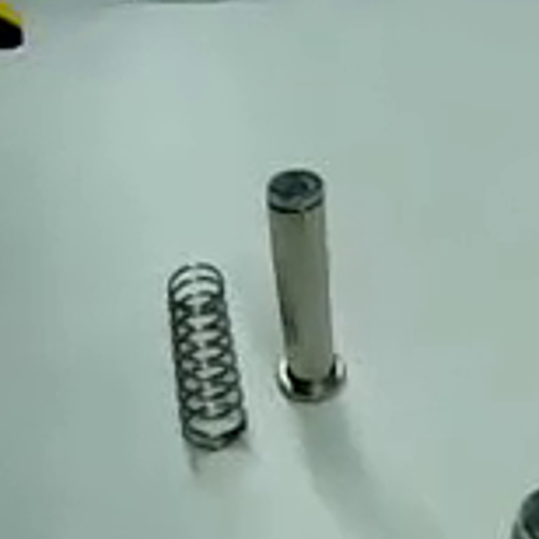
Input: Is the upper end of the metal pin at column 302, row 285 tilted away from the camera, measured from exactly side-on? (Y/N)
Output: N
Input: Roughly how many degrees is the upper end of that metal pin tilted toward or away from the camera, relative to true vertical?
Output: Toward by 1 deg
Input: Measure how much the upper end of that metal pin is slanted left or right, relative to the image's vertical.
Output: Left by 5 deg
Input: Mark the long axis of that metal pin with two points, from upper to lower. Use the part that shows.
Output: column 294, row 169 and column 314, row 401
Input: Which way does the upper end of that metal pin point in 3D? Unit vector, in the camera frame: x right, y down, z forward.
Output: (-0.10, -0.74, -0.66)
